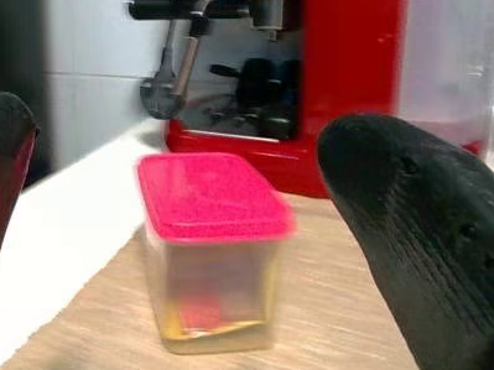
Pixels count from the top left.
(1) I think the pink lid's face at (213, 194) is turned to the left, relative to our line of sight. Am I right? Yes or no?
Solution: No.
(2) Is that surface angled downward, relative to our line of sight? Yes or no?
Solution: No.
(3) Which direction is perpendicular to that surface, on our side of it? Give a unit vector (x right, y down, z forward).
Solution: (0.09, -0.91, -0.40)
